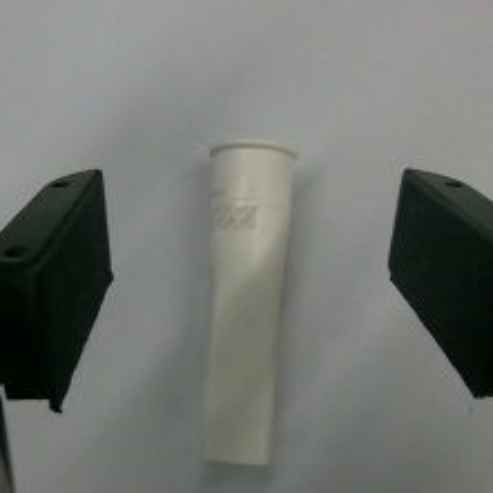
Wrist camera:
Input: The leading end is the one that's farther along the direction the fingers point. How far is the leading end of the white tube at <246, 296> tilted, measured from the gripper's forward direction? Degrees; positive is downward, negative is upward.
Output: -67
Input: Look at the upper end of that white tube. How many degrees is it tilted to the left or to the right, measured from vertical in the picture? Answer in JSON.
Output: {"direction": "right", "degrees": 3}
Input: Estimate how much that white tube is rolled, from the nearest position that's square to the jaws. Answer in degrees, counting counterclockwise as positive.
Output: -4
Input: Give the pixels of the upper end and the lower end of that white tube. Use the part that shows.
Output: <255, 142> and <236, 463>
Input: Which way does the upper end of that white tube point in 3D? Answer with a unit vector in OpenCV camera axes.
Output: x=0.06, y=-1.00, z=0.06
